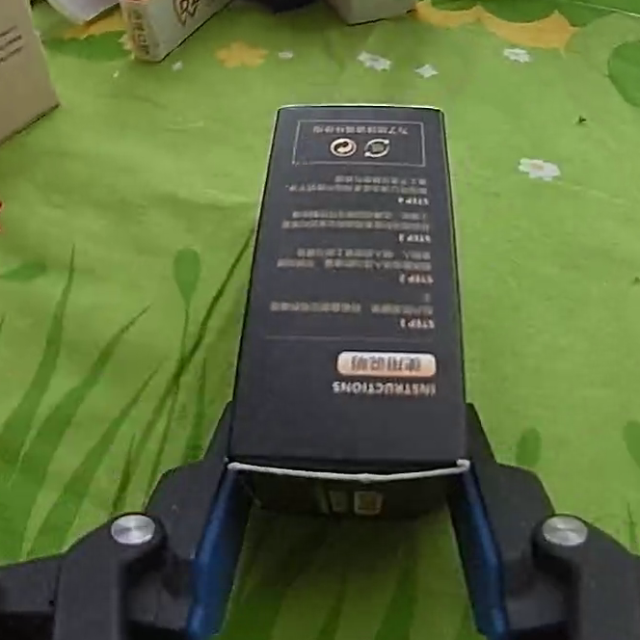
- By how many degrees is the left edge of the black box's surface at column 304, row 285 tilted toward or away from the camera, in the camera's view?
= Away by 5°
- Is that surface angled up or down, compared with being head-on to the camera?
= Up
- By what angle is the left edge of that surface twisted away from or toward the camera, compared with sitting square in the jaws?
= 0°
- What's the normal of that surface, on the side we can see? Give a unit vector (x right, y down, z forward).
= (-0.05, -0.46, -0.89)
